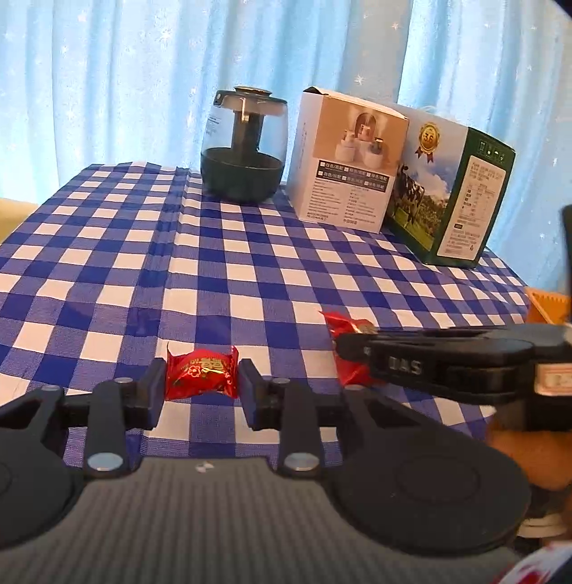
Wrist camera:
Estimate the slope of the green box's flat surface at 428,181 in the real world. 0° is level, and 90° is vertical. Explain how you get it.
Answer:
Normal (right, down, forward): (-0.93, -0.01, -0.36)
Up: (0.24, -0.79, -0.57)
Result: 89°.
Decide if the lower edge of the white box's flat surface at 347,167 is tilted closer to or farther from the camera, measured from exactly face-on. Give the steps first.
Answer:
Normal (right, down, forward): (0.11, 0.57, -0.81)
Result: Farther.
